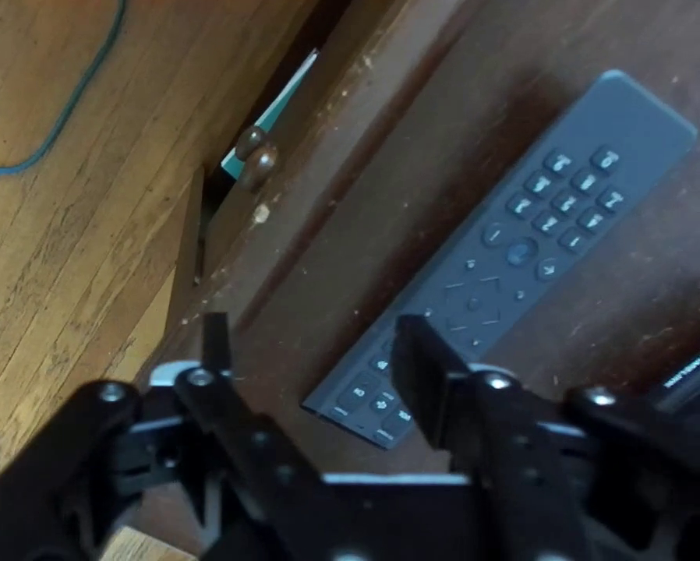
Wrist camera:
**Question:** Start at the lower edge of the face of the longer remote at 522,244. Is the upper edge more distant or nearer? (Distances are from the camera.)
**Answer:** nearer

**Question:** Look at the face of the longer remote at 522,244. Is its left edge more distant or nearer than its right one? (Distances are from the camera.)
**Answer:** nearer

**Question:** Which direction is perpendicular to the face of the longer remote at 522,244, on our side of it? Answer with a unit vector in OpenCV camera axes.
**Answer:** (0.16, 0.40, -0.90)

